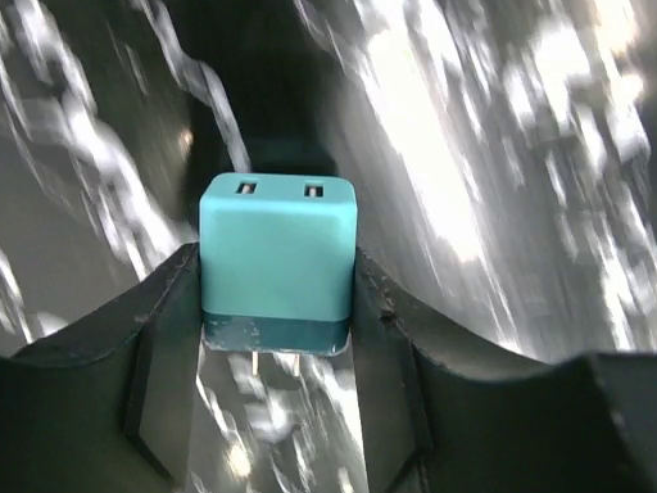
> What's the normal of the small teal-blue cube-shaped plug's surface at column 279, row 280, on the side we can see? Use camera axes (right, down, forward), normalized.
(0.00, 0.29, -0.96)
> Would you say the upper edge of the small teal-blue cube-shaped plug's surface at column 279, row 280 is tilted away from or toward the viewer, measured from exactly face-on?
Toward the viewer.
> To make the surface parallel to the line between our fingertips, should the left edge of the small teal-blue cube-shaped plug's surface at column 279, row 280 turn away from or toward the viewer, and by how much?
Turn it 5 degrees toward the viewer.
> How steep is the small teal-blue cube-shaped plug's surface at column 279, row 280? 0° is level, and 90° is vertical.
11 degrees.
